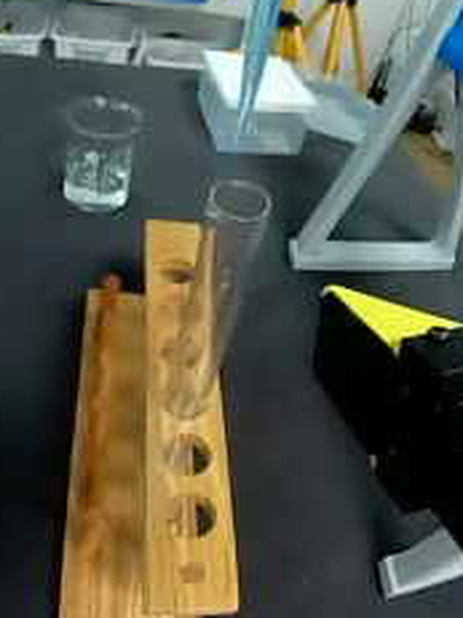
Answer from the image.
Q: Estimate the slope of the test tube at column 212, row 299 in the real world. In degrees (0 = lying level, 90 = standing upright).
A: 89 deg.
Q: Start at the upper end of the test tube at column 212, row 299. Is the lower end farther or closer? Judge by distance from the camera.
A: Farther.
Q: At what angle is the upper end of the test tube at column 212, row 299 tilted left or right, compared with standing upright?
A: 1 deg left.
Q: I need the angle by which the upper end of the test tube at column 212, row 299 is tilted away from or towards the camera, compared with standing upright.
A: 0 deg.
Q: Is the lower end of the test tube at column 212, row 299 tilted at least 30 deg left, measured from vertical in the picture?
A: No.
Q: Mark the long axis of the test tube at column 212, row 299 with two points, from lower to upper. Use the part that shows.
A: column 176, row 416 and column 242, row 180
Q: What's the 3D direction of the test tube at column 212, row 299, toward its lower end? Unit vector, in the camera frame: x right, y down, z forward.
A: [-0.20, 0.67, 0.72]
